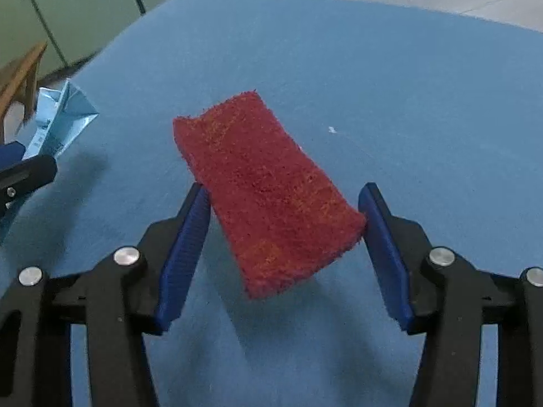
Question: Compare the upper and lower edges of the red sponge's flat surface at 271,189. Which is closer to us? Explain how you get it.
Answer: Normal (right, down, forward): (-0.10, -0.54, -0.84)
Result: the lower edge

